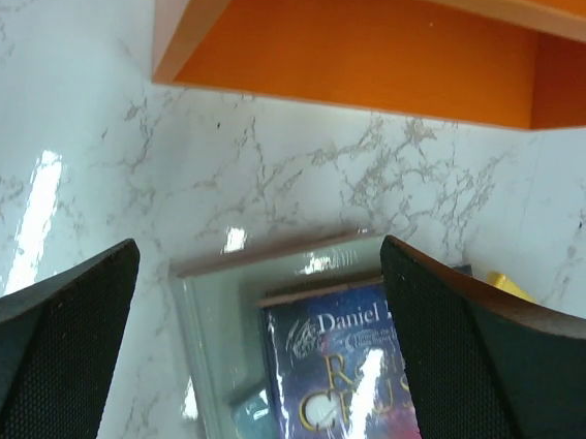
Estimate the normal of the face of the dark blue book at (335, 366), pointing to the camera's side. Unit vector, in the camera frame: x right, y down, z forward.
(0.25, -0.03, -0.97)
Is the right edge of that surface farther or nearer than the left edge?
Farther
